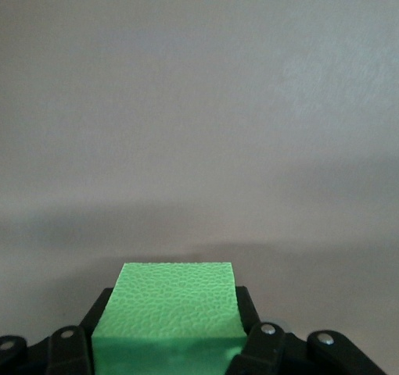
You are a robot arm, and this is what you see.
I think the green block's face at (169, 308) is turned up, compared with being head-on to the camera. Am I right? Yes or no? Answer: yes
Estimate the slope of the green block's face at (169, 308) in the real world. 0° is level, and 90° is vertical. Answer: 84 degrees
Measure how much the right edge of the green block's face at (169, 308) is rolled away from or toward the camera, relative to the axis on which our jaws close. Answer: 0 degrees
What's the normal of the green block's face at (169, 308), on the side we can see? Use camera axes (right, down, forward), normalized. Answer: [-0.01, -0.97, -0.22]
